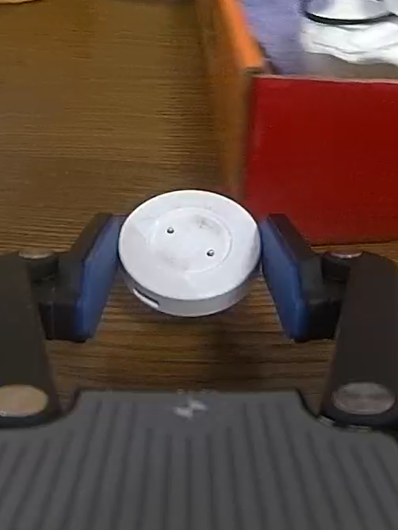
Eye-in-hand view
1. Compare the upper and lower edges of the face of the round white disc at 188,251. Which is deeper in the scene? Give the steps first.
Normal (right, down, forward): x=0.01, y=-0.53, z=-0.84
Result: upper
